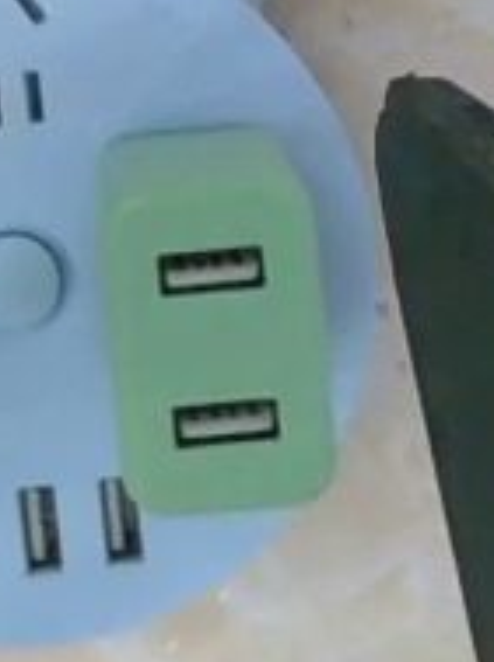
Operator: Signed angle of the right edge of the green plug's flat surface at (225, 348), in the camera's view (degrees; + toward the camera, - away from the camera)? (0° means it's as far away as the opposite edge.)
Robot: -3
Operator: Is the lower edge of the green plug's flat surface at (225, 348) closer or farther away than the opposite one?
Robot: Farther away
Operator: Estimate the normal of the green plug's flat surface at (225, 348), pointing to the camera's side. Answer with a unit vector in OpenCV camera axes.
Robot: [0.07, 0.24, -0.97]
